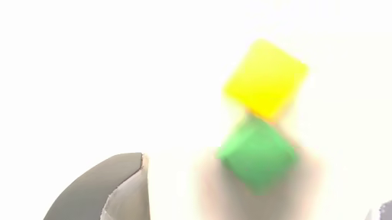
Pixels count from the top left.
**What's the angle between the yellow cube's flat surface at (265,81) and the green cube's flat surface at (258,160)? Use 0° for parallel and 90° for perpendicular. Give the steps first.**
Normal (right, down, forward): x=-0.09, y=0.08, z=-0.99
Other normal: x=-0.08, y=0.09, z=-0.99
Result: 0 degrees

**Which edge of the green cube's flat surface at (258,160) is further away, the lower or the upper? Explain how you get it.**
Normal (right, down, forward): x=-0.08, y=0.09, z=-0.99
Result: Lower

